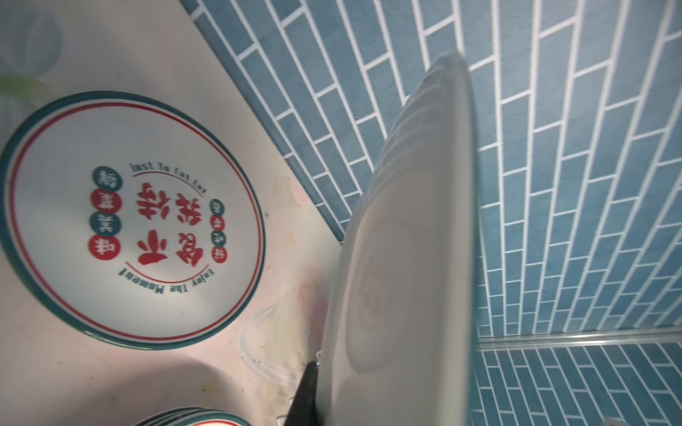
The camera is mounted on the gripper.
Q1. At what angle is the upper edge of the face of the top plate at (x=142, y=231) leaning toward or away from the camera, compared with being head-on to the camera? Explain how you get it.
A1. Normal (right, down, forward): x=0.90, y=-0.25, z=-0.36
Result: 14° away from the camera

